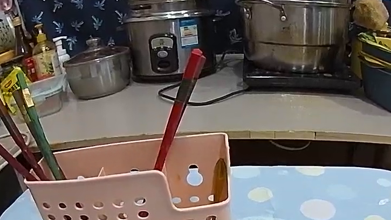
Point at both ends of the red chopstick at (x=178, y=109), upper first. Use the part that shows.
(x=201, y=50) and (x=156, y=170)
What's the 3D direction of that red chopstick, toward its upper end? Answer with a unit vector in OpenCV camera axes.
[0.33, -0.88, -0.34]
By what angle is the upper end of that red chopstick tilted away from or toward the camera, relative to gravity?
toward by 4 degrees
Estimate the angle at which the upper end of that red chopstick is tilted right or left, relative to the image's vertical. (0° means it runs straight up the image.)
right by 20 degrees
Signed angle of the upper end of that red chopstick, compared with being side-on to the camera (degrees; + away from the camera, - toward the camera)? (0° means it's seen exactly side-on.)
-22
